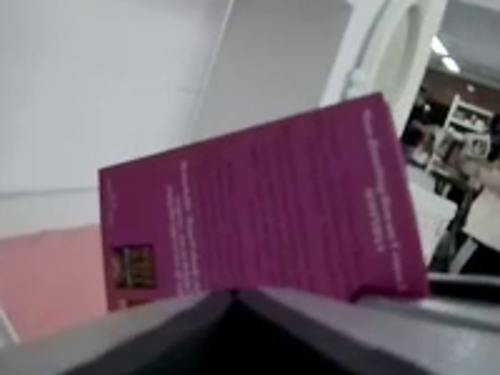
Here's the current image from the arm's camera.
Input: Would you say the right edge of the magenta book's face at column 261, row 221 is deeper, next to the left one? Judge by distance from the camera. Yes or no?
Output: No
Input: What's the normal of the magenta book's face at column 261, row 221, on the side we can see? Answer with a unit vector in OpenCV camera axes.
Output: x=-0.42, y=0.00, z=-0.91
